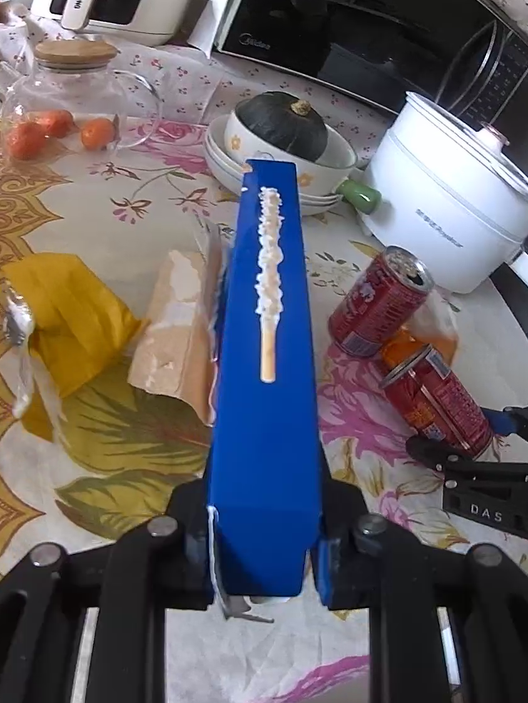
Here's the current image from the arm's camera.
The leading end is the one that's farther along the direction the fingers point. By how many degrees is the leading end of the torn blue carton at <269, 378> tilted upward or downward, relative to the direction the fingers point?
41 degrees upward
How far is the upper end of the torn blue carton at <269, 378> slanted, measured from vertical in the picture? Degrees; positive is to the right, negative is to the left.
0
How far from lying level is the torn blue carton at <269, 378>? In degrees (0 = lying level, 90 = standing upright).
2 degrees
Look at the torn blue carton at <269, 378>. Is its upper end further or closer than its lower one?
further
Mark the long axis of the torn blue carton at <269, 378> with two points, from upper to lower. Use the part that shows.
<271, 160> and <267, 596>
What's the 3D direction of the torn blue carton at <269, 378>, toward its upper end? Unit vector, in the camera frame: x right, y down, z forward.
x=0.02, y=-0.82, z=0.57
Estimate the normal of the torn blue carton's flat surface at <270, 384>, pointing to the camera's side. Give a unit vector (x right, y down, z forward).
x=0.00, y=-0.59, z=-0.81
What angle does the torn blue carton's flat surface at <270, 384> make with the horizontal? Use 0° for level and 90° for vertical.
21 degrees
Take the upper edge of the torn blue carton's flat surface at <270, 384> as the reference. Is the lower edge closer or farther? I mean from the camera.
closer
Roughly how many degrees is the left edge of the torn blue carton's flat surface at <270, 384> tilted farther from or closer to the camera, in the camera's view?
1 degree closer to the camera
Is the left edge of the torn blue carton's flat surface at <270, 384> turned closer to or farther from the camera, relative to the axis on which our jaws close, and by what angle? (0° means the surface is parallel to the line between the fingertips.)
1 degree farther from the camera
